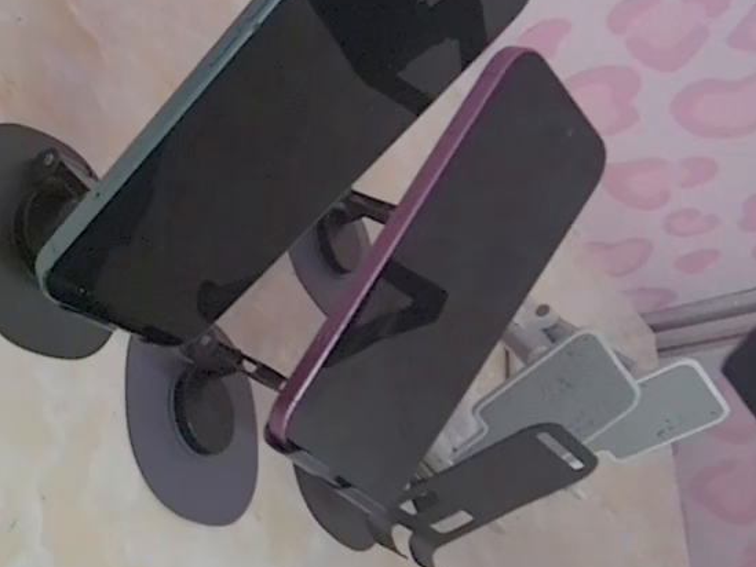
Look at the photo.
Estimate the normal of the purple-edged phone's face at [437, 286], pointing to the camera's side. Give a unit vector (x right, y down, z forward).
(0.69, 0.30, -0.65)
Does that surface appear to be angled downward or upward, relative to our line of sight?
Downward
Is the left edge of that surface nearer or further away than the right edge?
Nearer
